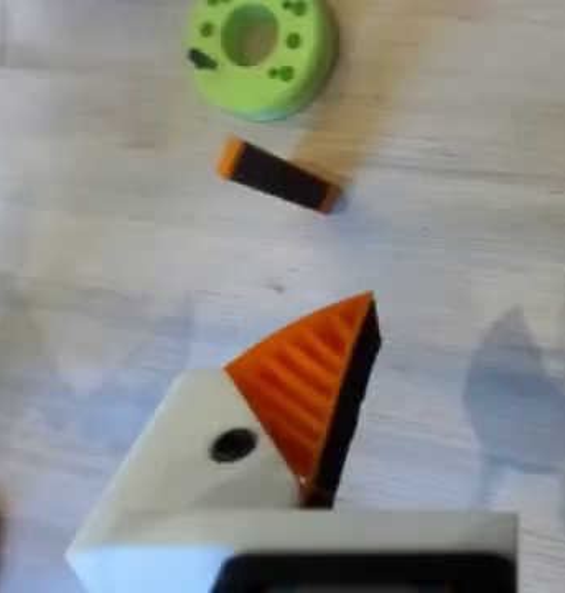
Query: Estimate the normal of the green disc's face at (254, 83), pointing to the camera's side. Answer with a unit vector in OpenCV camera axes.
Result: [-0.53, -0.02, -0.85]
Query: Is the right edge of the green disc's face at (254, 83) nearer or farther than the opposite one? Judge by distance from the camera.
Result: nearer
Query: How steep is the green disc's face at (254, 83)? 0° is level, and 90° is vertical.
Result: 2 deg
